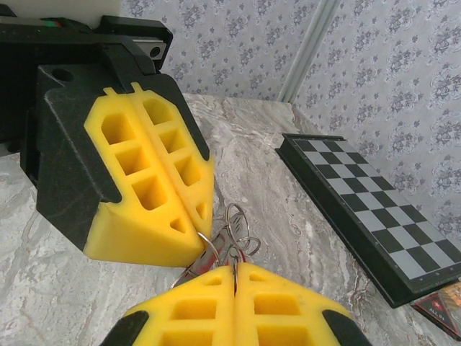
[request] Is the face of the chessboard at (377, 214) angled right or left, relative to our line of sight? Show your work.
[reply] Normal (right, down, forward): [0.29, -0.74, -0.60]
Result: right
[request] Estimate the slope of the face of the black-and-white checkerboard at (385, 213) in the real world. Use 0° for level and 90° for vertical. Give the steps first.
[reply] Normal (right, down, forward): [0.29, -0.74, -0.60]
Up: [0.29, -0.74, -0.60]
Result: 0 deg
